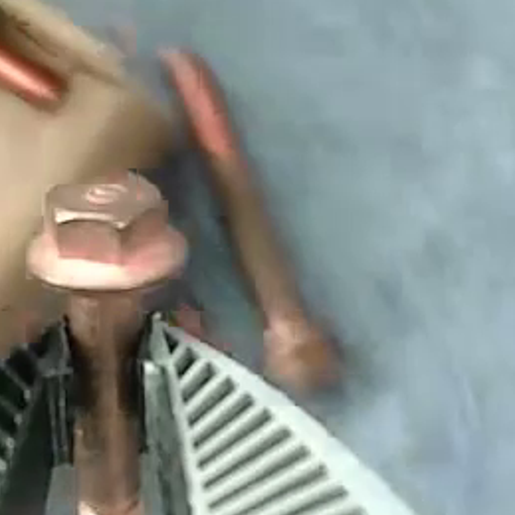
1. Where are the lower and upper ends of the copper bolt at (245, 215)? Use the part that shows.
(311, 390) and (181, 43)
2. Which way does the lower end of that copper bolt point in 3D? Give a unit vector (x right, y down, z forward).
[0.34, 0.93, -0.16]
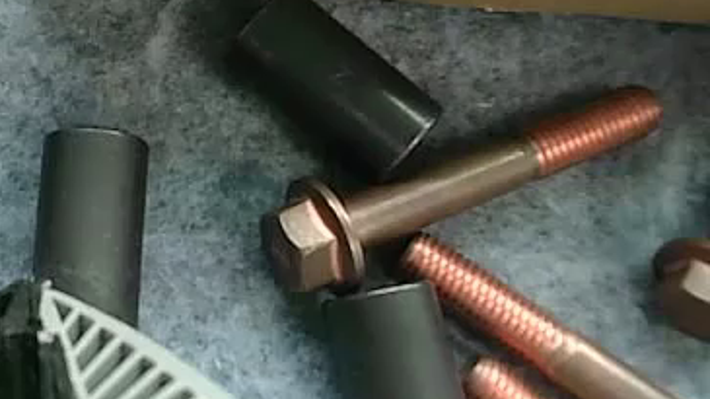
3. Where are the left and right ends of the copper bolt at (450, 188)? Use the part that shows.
(270, 258) and (660, 105)
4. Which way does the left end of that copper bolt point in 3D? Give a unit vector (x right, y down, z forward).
[-0.83, 0.34, -0.45]
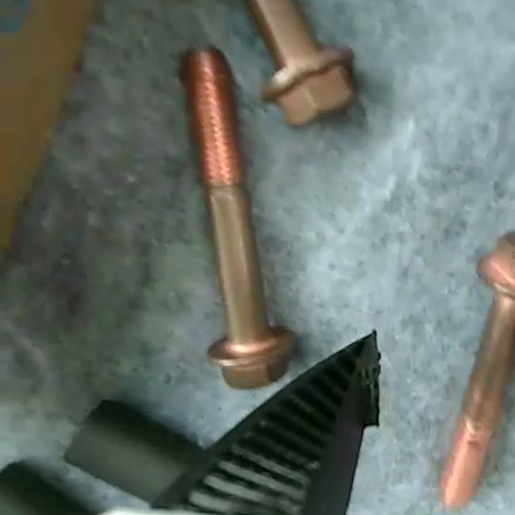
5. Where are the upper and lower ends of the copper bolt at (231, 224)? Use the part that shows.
(201, 49) and (258, 386)
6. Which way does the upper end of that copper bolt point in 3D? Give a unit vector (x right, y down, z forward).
[-0.15, -0.97, -0.20]
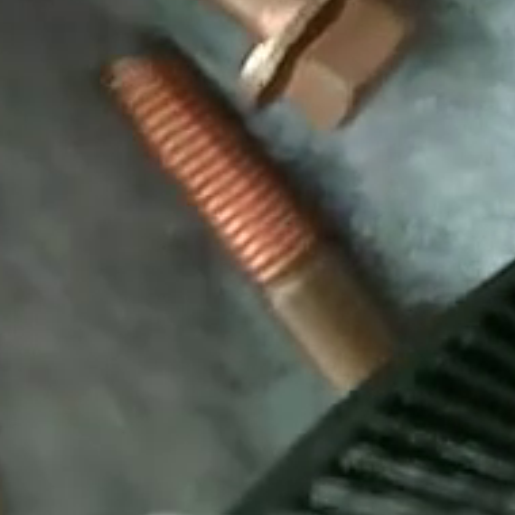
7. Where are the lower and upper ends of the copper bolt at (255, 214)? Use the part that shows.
(375, 370) and (131, 52)
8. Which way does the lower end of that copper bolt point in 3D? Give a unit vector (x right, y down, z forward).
[0.59, 0.80, 0.13]
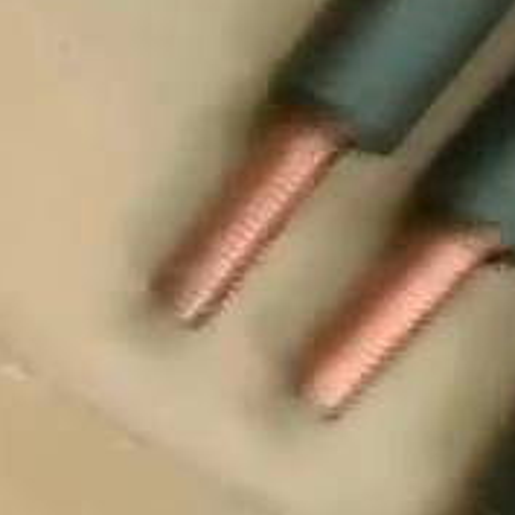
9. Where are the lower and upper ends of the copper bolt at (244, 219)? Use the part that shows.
(171, 317) and (321, 116)
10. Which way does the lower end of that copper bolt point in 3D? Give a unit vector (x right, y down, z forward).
[-0.57, 0.82, 0.01]
